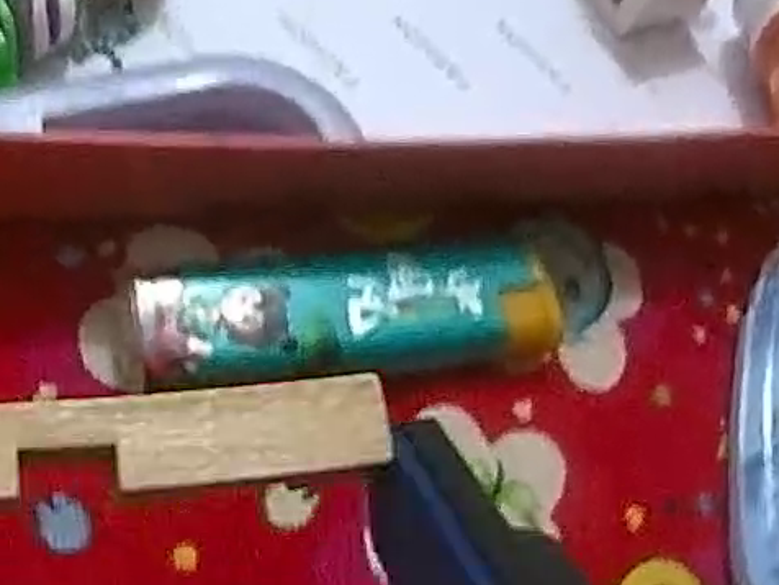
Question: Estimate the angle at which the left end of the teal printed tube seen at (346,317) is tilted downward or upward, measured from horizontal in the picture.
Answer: 6 deg down

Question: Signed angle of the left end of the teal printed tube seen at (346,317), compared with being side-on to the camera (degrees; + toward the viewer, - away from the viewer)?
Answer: 22

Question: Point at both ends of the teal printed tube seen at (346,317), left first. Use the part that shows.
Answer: (130,337) and (559,292)

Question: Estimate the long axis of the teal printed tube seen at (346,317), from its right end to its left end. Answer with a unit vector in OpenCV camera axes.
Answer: [-0.91, 0.09, -0.40]

